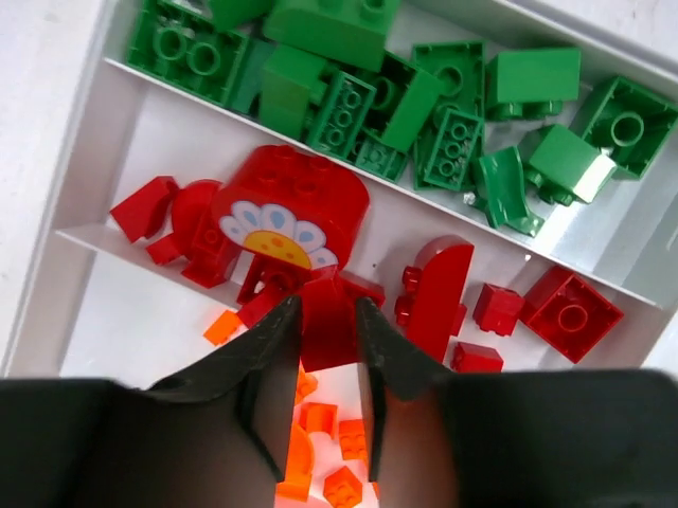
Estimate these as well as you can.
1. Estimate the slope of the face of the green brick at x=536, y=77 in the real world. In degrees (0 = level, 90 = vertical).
2 degrees
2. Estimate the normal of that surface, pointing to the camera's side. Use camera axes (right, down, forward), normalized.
(-0.06, 0.19, -0.98)
